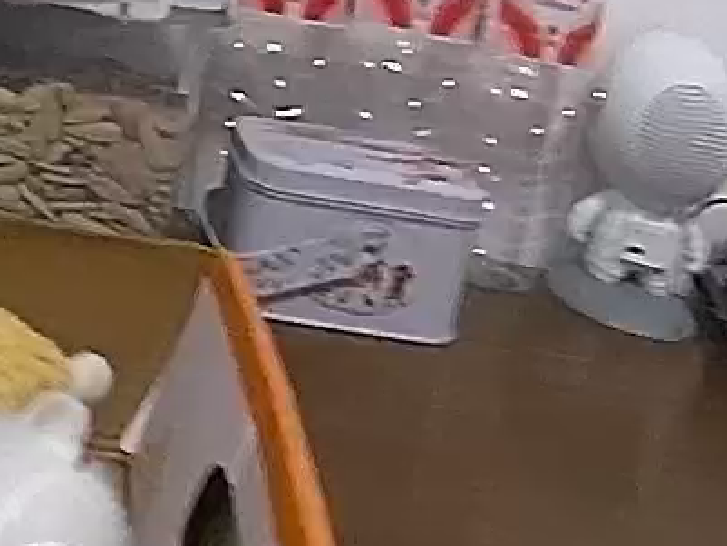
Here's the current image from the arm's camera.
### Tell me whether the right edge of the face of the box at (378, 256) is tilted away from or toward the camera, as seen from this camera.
Away from the camera.

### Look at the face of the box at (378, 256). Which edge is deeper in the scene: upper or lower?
The lower edge.

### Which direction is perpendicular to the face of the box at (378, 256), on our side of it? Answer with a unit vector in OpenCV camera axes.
[0.27, 0.30, -0.91]

